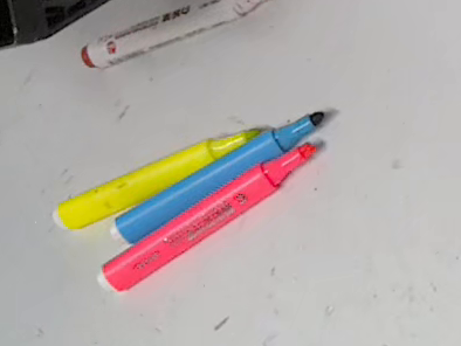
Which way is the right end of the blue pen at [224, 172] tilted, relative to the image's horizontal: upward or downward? Up.
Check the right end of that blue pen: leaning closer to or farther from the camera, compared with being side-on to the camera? Closer.
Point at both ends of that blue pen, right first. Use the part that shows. [324, 114] and [117, 233]
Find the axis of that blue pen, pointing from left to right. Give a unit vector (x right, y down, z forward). (0.83, -0.47, -0.30)
